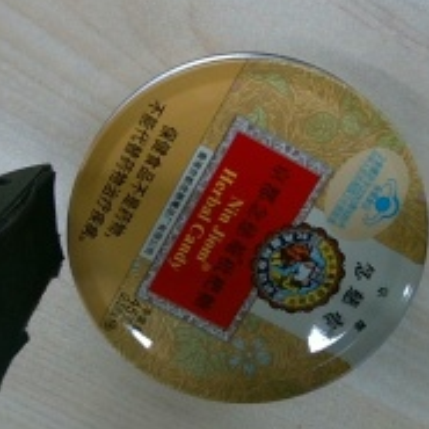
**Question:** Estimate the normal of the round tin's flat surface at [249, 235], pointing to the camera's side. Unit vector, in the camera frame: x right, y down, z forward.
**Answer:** [0.01, 0.27, -0.96]

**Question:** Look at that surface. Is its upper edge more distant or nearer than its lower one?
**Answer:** Nearer

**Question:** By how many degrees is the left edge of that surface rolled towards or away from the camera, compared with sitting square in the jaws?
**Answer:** 1 deg away from the camera

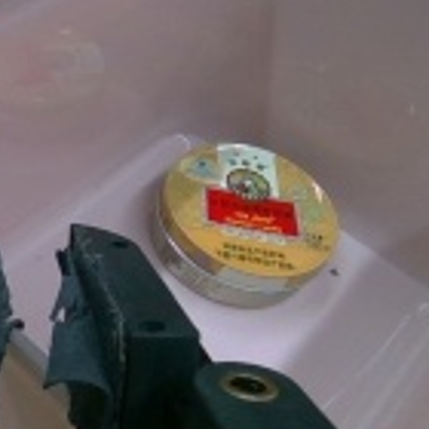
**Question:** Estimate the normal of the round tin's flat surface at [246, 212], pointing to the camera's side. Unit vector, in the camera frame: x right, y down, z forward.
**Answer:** [0.33, -0.61, -0.72]

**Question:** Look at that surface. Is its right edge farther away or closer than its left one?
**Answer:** Farther away

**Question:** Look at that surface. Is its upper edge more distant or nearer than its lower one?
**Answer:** More distant

